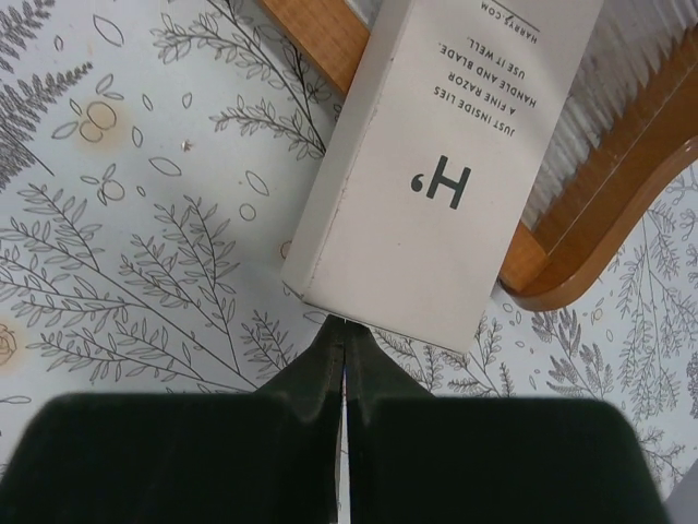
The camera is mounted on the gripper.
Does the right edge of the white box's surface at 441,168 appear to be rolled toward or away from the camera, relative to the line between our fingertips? Away from the camera
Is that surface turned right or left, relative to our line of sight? Right
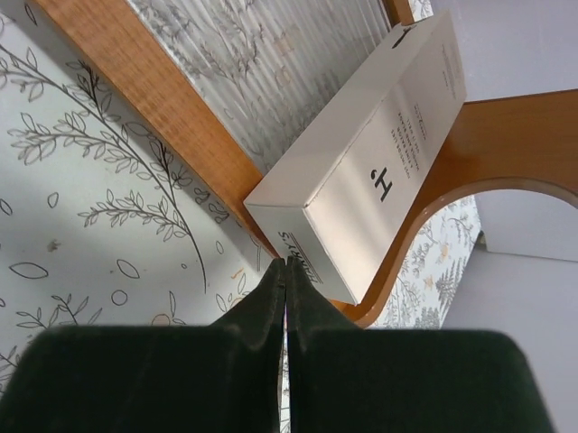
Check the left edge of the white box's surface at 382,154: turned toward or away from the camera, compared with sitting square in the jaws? Toward the camera
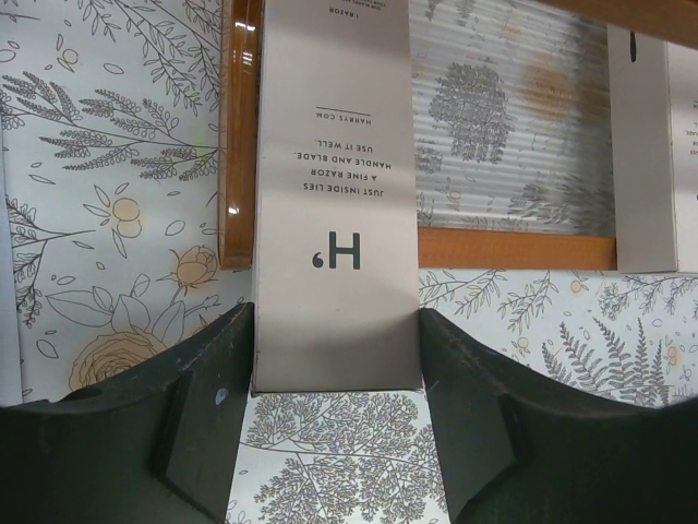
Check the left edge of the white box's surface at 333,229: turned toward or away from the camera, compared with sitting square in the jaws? Toward the camera
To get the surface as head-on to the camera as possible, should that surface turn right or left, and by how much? Turn it 15 deg left
